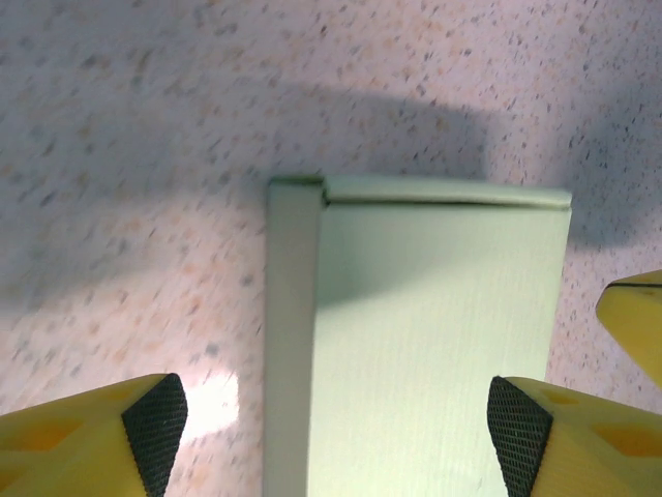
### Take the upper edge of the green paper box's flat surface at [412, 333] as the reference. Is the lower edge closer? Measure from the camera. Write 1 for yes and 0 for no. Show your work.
Normal (right, down, forward): [0.44, 0.19, -0.88]
Result: 0

